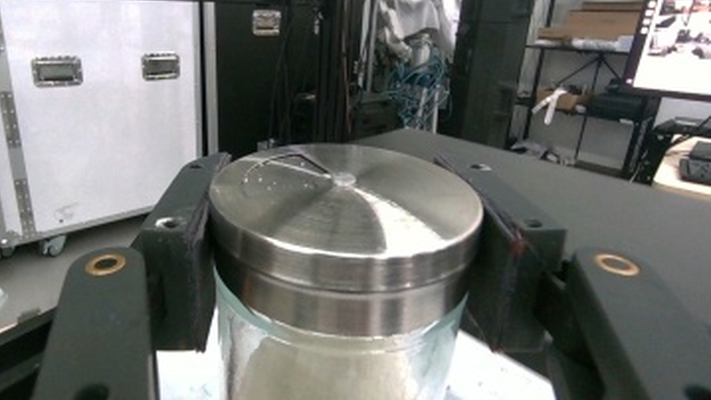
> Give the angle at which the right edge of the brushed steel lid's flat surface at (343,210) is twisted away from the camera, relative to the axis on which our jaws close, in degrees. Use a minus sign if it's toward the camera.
1
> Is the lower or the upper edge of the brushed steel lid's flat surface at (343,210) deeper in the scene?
Upper.
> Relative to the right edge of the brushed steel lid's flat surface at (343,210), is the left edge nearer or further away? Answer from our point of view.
Nearer.
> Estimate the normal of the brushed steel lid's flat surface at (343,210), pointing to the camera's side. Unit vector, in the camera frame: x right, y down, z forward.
(0.10, -0.88, -0.46)
